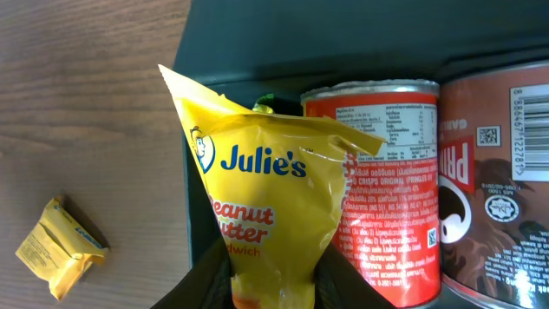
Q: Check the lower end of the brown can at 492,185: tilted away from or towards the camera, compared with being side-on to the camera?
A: Away
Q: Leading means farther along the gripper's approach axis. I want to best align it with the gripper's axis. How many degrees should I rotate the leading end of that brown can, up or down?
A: Turn it down by 69°
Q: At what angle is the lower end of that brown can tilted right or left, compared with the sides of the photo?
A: Left by 2°
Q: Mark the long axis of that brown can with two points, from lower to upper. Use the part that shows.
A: 488,308 and 495,68
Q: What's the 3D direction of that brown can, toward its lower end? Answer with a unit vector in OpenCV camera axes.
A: (0.02, 1.00, 0.07)
